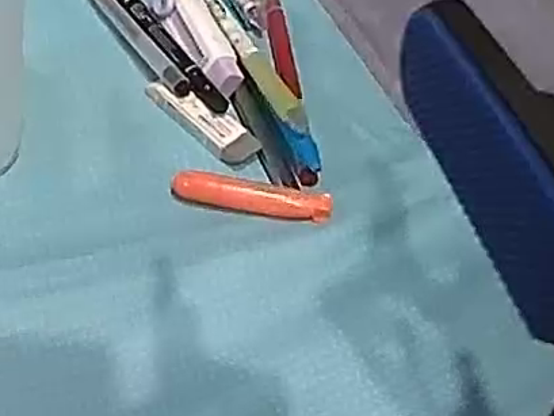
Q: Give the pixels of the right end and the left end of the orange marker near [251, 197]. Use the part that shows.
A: [330, 211] and [171, 181]
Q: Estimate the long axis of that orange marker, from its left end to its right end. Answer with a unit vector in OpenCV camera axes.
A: (0.98, 0.21, 0.05)
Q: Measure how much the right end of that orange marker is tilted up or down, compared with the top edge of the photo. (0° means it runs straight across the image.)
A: down by 11 degrees
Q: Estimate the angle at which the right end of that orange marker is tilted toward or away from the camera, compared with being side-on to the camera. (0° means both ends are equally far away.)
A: away by 1 degree
